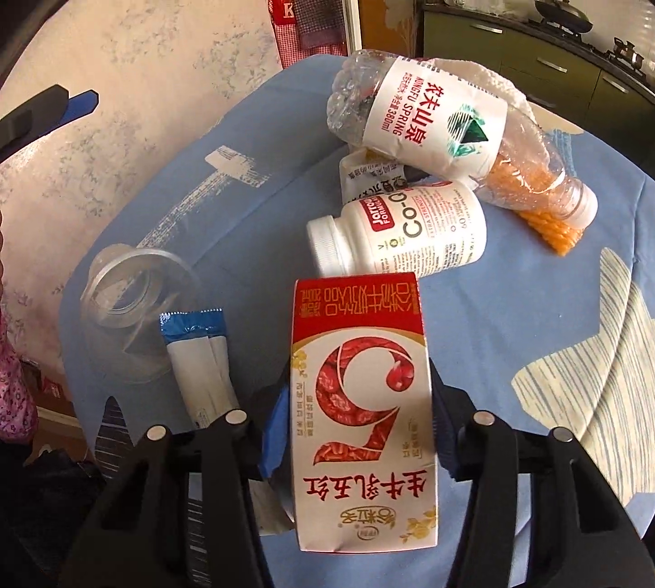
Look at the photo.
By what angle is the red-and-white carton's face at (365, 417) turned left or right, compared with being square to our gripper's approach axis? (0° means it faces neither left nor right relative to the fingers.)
3 degrees left

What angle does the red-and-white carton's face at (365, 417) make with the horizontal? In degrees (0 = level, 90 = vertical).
3 degrees

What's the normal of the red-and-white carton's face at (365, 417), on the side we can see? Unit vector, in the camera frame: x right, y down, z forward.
[-0.13, -0.45, -0.88]

